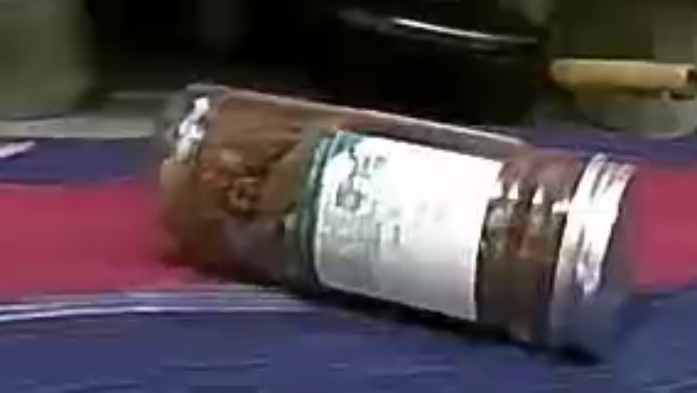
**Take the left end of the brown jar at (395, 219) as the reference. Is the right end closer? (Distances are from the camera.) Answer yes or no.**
yes

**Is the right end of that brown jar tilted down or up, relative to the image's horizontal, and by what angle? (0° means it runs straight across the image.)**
down by 14°

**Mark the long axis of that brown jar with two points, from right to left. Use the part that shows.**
(633, 281) and (155, 162)

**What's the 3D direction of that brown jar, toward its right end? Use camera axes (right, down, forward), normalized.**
x=0.90, y=0.21, z=-0.39

